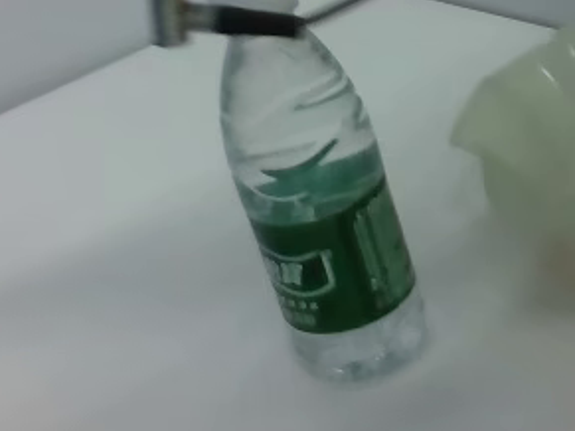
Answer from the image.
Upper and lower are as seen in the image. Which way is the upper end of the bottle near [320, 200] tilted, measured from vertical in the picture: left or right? Left
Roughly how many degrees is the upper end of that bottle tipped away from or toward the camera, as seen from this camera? Toward by 21 deg
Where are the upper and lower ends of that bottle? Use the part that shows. [266, 27] and [374, 377]
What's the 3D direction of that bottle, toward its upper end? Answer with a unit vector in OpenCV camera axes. [-0.29, -0.89, -0.35]
